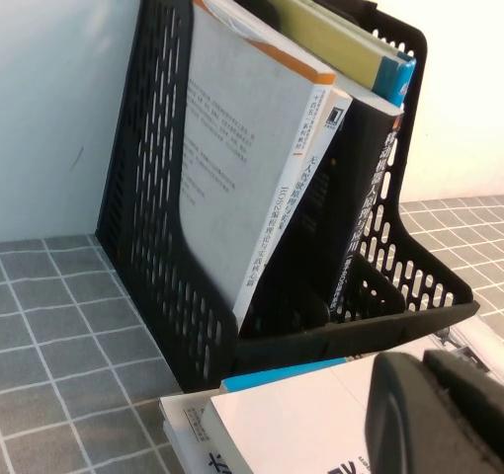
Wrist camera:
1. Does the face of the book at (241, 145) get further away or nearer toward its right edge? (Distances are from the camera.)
Nearer.
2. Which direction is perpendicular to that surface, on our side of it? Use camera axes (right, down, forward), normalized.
(-0.80, 0.09, -0.59)
